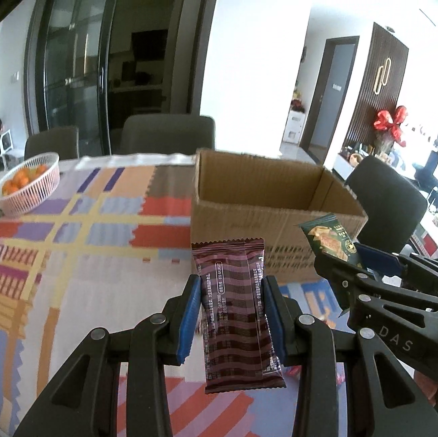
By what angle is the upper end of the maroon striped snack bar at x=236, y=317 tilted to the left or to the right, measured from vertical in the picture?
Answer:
6 degrees to the left
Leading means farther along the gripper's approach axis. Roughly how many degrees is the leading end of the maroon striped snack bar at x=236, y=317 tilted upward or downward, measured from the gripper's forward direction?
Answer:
42 degrees upward
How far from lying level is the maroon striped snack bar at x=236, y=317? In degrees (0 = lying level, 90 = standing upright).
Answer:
15 degrees
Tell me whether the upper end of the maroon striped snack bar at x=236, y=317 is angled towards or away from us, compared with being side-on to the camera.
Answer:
away from us
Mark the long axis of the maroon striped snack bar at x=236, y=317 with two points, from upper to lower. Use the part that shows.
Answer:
x=228, y=239 and x=245, y=394
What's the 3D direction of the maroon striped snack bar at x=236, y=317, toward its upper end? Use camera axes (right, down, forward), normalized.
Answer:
(-0.07, -0.82, 0.58)
